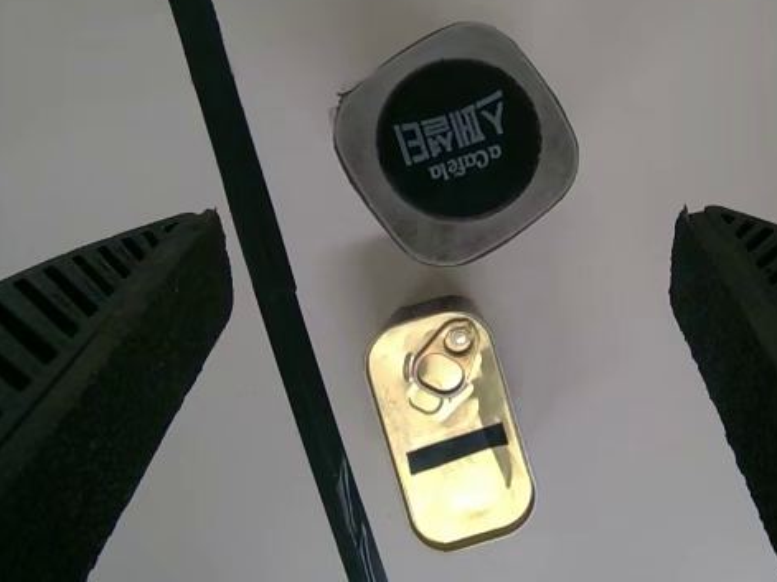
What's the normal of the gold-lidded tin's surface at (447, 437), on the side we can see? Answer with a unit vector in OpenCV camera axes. [-0.09, 0.19, -0.98]
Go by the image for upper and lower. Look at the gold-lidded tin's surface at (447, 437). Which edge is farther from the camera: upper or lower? Lower
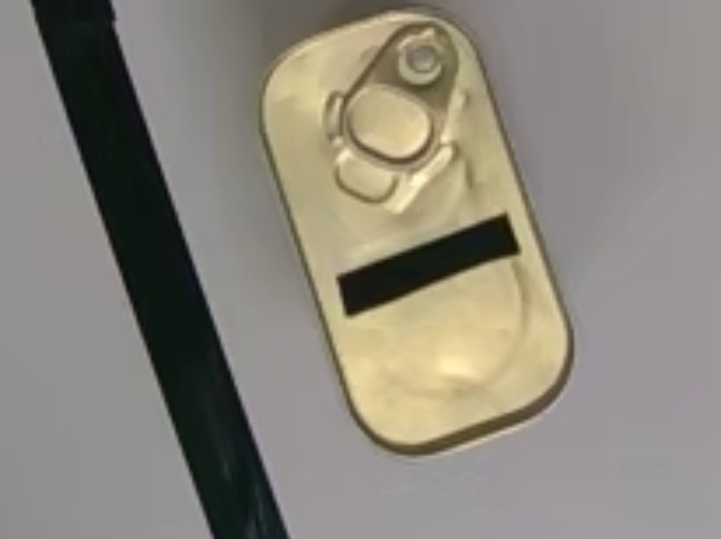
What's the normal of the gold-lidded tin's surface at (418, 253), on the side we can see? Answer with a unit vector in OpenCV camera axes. [0.01, 0.18, -0.98]
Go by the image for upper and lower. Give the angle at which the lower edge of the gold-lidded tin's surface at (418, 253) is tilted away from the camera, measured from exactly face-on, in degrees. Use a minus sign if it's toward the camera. 10
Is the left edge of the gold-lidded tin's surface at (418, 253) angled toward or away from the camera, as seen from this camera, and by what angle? Toward by 3 degrees
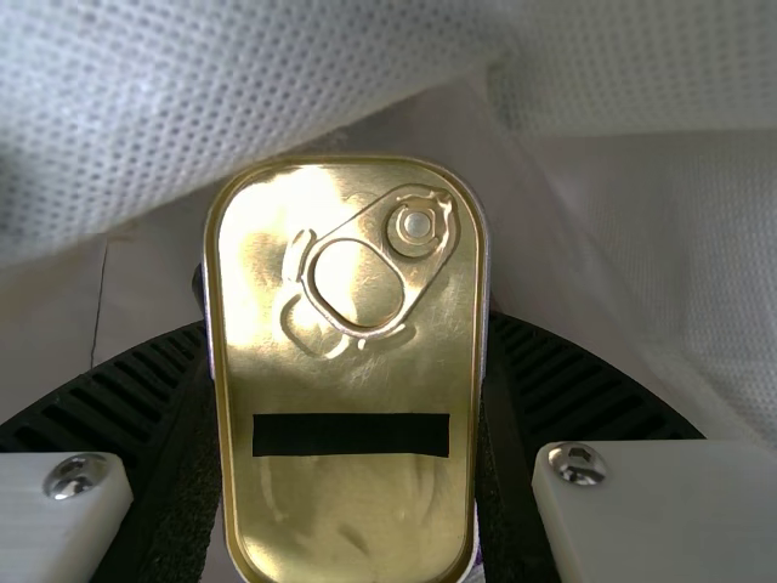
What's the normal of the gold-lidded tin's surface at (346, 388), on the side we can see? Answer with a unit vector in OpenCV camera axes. [0.01, 0.12, -0.99]
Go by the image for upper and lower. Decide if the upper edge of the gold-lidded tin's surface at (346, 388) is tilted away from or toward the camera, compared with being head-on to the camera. Toward
